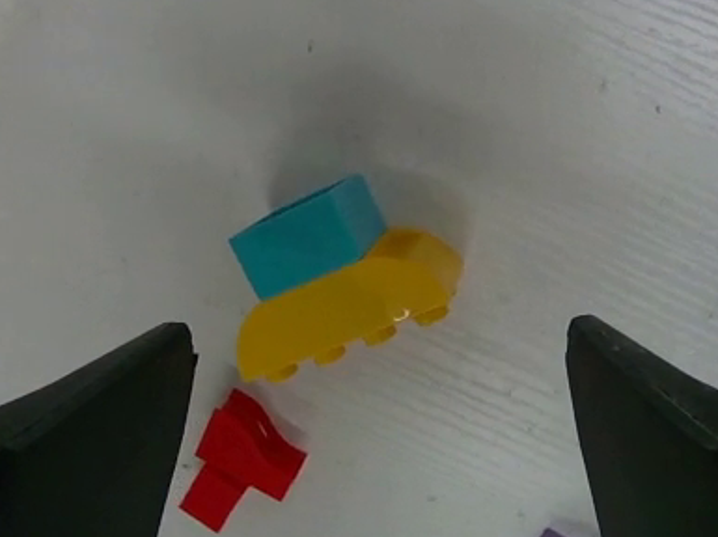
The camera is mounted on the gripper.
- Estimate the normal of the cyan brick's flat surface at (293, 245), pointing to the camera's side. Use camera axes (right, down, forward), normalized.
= x=-0.25, y=0.27, z=-0.93
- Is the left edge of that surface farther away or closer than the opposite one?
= farther away
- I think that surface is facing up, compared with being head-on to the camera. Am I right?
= no
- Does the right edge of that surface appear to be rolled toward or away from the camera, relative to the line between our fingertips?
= toward the camera
